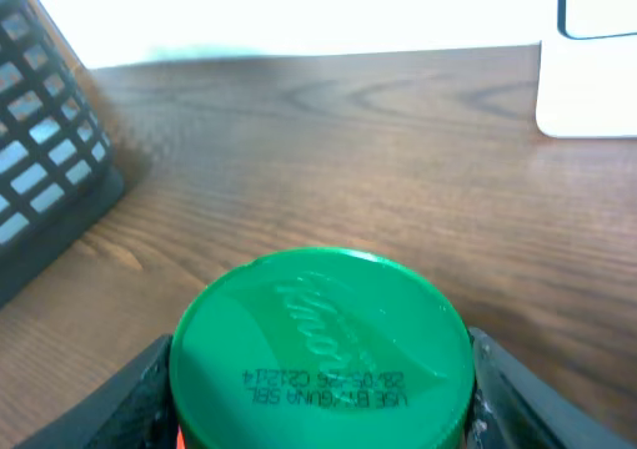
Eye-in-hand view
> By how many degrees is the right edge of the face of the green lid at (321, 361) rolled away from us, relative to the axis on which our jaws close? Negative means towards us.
0
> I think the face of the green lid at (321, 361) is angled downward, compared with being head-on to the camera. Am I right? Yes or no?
no
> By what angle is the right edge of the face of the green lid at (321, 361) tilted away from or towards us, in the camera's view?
away by 1°
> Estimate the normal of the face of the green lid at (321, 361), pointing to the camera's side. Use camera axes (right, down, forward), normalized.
x=0.01, y=-0.72, z=-0.70
